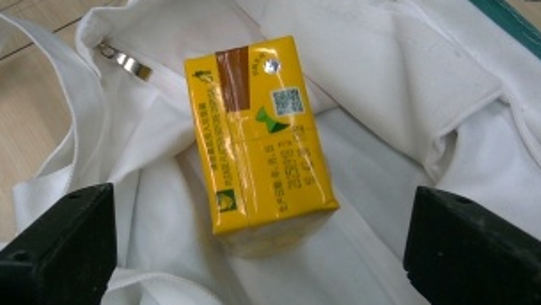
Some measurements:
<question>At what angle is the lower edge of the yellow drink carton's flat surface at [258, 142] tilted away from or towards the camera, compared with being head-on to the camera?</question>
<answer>19° towards.</answer>
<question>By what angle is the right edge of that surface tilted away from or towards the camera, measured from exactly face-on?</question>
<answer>1° away.</answer>
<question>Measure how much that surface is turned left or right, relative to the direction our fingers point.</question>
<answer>6° left.</answer>
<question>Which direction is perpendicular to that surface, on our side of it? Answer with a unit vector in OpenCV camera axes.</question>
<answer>(0.04, -0.30, -0.95)</answer>
